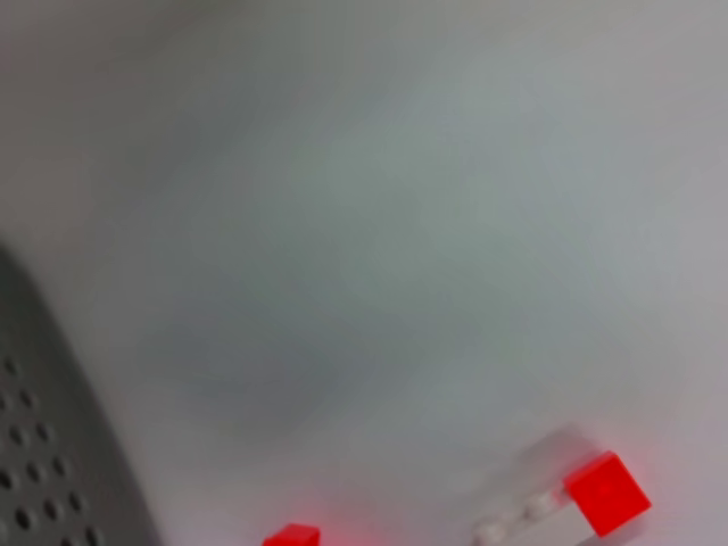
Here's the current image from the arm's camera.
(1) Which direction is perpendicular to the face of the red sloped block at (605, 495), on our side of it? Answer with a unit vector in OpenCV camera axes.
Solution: x=-0.15, y=-0.26, z=-0.96
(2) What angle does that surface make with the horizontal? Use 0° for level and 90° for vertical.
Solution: 9 degrees.
